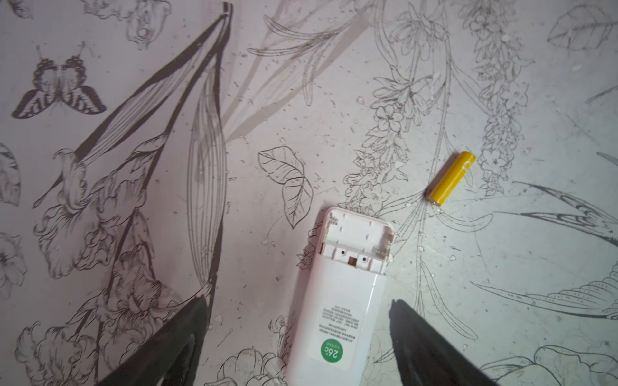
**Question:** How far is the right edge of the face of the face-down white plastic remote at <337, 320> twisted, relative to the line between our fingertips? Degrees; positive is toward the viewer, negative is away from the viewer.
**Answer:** 6

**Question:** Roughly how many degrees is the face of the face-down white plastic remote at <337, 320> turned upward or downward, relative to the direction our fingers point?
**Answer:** 27° upward

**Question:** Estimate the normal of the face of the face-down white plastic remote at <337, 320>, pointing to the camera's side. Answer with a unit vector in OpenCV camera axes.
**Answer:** [-0.04, 0.01, -1.00]

